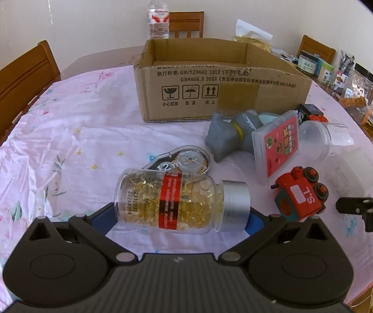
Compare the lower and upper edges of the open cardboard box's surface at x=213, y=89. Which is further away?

lower

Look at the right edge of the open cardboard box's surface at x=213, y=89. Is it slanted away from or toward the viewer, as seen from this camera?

away

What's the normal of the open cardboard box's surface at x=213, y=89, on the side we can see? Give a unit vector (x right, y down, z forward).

x=0.13, y=0.73, z=-0.67

